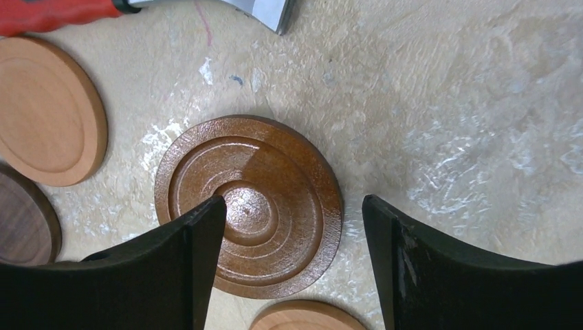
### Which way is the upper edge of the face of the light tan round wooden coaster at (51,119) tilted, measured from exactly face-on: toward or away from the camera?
toward the camera

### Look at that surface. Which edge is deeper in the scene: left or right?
the left edge

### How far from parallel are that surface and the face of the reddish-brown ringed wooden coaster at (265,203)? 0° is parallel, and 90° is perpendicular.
1 degree

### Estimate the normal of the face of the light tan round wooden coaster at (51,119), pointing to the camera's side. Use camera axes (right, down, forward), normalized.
x=-0.23, y=0.29, z=-0.93

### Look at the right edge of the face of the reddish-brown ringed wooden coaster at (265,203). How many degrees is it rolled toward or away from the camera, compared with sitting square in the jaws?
toward the camera by 11 degrees

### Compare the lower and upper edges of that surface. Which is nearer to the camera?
the upper edge

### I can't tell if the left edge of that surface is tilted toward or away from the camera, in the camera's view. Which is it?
away from the camera

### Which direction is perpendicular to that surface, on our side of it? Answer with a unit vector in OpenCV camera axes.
x=-0.21, y=0.30, z=-0.93

